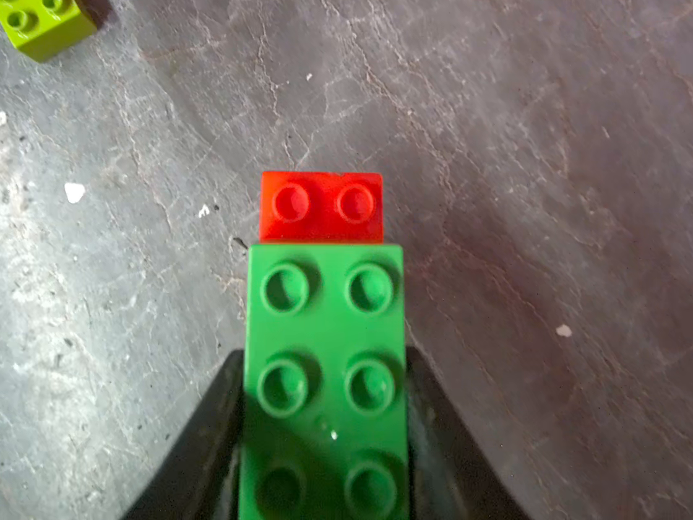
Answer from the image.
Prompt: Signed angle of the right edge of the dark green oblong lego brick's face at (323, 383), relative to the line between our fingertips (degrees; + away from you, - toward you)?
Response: 2

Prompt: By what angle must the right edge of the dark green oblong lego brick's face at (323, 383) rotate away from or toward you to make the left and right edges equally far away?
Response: turn it toward me by 2 deg

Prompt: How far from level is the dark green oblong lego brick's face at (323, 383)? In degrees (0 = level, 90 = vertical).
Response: 4 deg

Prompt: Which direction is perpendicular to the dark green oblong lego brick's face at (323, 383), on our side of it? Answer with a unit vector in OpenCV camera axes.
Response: [0.09, 0.06, -0.99]

